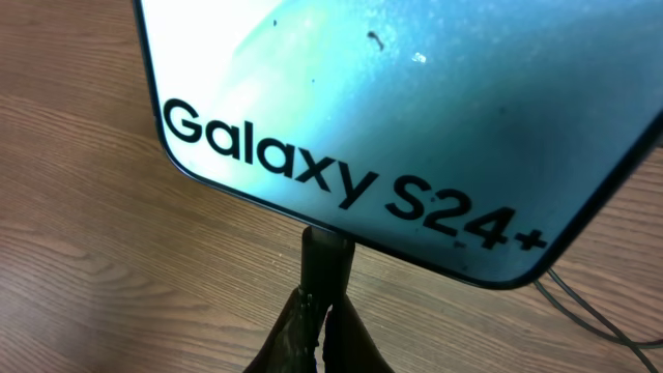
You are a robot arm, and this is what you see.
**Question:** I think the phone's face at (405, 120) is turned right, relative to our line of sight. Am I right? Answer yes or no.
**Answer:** no

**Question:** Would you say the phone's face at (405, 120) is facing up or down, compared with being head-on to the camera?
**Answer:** down

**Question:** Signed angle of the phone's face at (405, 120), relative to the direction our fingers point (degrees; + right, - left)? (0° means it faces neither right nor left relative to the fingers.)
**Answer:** -19

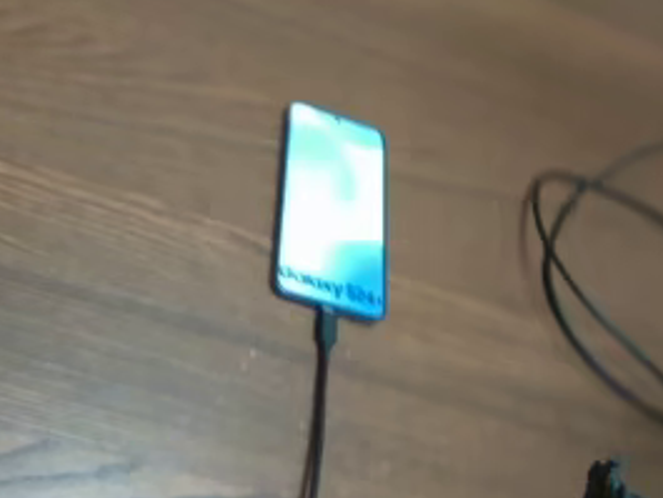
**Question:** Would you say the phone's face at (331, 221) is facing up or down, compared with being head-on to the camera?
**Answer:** up

